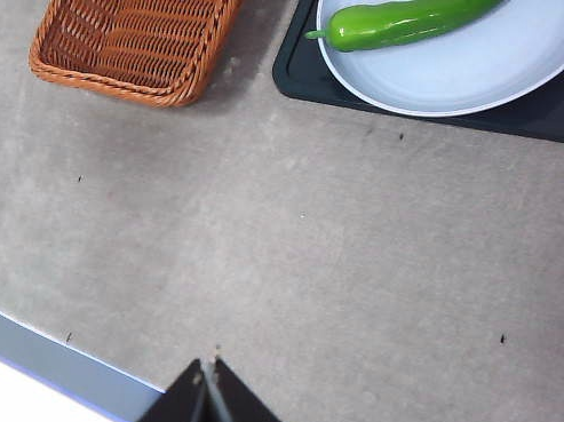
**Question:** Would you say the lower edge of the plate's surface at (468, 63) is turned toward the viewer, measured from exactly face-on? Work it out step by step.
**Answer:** Normal (right, down, forward): (-0.28, -0.37, -0.88)
Result: Yes

